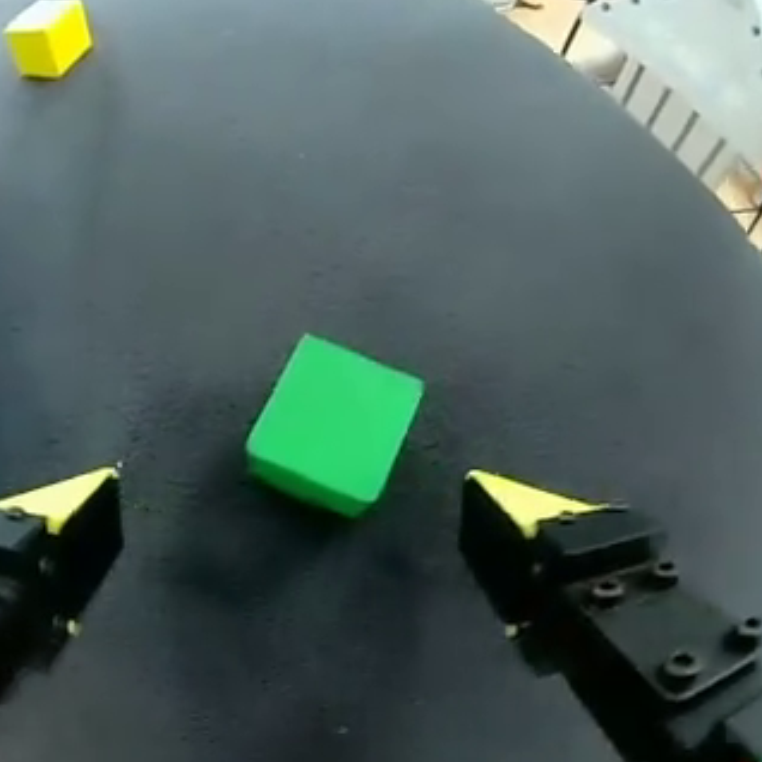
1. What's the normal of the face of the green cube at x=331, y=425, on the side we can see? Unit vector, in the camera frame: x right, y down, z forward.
(0.16, -0.37, -0.92)
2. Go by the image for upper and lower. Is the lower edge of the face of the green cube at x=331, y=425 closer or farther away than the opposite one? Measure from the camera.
closer
